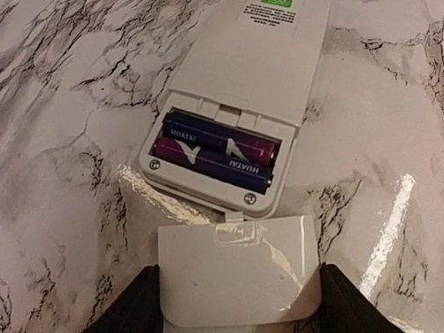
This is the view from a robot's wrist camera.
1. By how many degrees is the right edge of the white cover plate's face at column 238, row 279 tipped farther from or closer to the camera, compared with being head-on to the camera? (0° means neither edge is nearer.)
closer to the camera by 2 degrees
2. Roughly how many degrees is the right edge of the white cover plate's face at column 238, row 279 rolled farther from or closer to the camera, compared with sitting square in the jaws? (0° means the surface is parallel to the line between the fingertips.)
0 degrees
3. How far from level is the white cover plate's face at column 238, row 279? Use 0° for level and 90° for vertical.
2 degrees
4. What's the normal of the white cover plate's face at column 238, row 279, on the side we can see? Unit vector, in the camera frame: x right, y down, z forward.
x=-0.08, y=-0.31, z=-0.95
